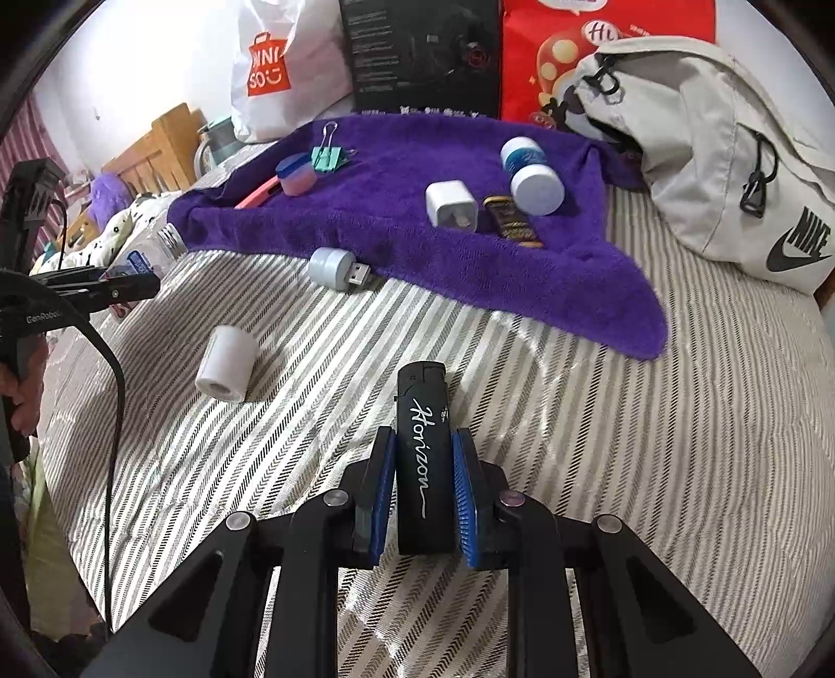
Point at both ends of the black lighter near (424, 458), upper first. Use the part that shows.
(420, 361) and (429, 554)
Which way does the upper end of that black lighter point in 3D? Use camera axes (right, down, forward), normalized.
[-0.03, -0.80, 0.60]
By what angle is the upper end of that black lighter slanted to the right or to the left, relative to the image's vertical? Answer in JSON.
{"direction": "left", "degrees": 2}
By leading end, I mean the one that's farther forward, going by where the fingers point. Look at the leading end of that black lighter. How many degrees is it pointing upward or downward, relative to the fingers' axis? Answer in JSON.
{"direction": "up", "degrees": 41}
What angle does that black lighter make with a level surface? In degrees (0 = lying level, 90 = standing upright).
2°
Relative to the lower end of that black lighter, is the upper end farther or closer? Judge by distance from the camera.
farther
